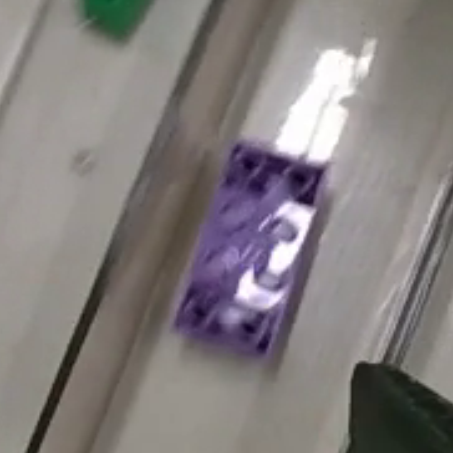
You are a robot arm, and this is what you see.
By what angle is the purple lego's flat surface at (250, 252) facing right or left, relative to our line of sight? 4° left
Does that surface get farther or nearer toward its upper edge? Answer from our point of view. Farther
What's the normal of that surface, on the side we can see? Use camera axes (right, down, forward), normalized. [-0.09, -0.20, -0.98]
